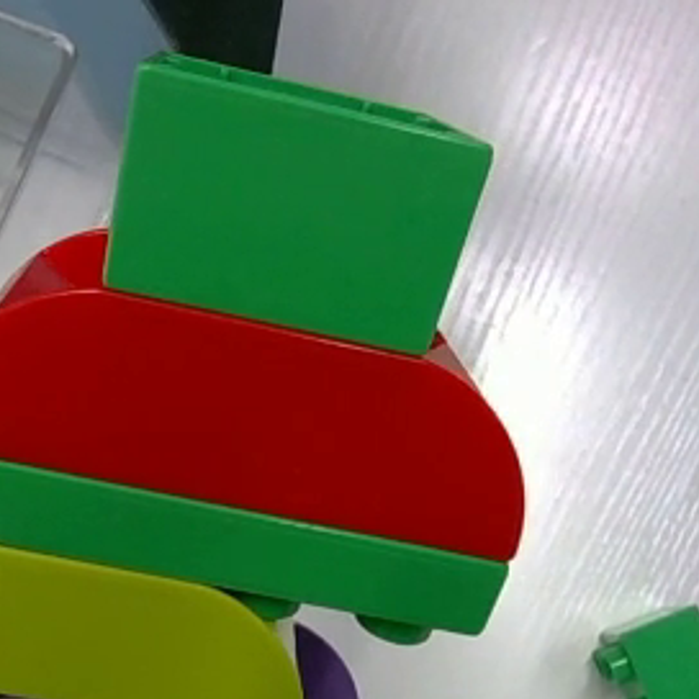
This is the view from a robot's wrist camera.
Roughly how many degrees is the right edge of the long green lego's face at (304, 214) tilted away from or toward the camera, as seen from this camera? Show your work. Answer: Normal (right, down, forward): (0.08, 0.15, -0.99)
Result: 2 degrees away from the camera
